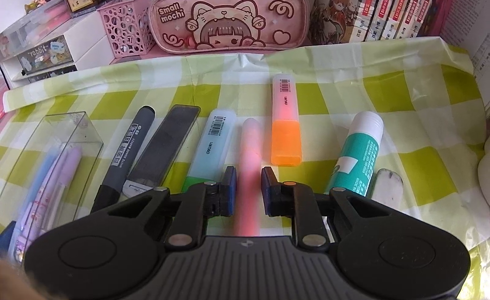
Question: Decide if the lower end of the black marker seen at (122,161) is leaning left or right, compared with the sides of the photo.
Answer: Left

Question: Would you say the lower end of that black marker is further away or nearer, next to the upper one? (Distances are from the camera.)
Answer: Nearer

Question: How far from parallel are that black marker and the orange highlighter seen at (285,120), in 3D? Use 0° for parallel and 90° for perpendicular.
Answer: 1 degree

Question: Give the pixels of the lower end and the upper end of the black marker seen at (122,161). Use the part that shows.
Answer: (100,217) and (149,106)

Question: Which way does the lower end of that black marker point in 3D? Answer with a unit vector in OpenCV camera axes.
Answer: (-0.08, 0.79, -0.61)

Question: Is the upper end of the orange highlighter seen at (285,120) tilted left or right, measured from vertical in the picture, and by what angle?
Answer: 2 degrees left

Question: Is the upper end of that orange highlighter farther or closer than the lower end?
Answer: Farther

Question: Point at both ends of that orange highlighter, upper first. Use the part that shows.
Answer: (283,74) and (286,166)

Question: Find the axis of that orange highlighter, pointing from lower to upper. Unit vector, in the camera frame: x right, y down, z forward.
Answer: (0.10, -0.79, 0.61)

